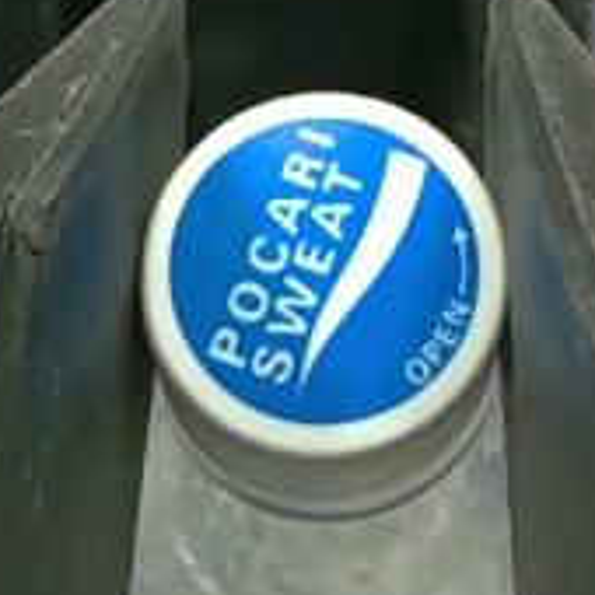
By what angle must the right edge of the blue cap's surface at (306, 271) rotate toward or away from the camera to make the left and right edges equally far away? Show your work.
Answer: Normal (right, down, forward): [-0.06, -0.22, -0.97]
Result: Turn it 3° away from the camera.
